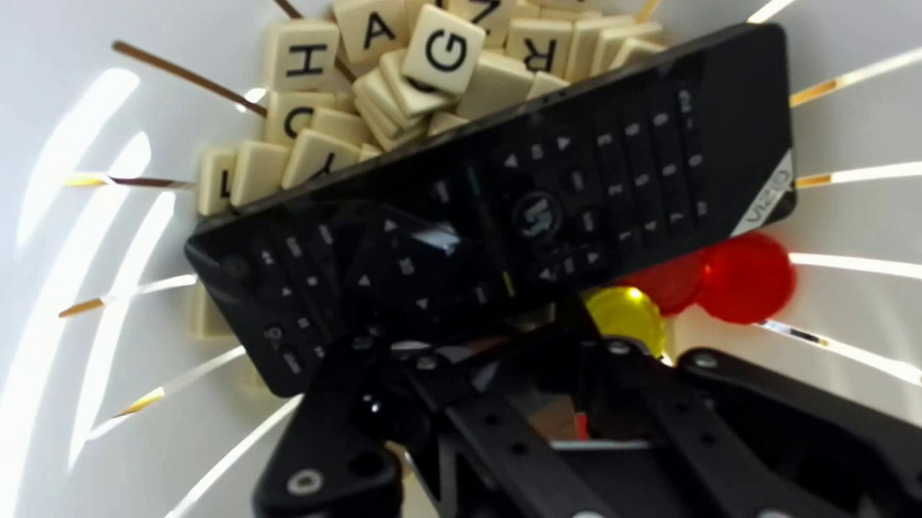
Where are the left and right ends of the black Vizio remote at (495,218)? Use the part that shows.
(211,316) and (807,111)
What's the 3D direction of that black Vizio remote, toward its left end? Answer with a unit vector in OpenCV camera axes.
x=-0.95, y=0.33, z=0.00
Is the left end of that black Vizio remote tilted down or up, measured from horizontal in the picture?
down
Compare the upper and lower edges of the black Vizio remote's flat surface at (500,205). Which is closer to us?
upper
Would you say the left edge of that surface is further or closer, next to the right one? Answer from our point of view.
closer
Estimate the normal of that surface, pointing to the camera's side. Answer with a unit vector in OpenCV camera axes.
x=0.10, y=0.30, z=-0.95
